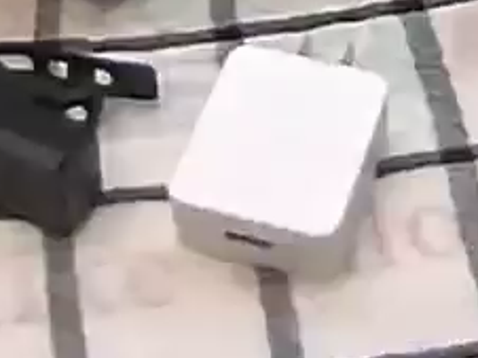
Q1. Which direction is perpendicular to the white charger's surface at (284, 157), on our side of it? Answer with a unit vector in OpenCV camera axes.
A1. x=-0.07, y=-0.56, z=-0.82

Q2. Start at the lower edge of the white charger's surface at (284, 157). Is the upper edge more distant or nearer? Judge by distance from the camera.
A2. more distant

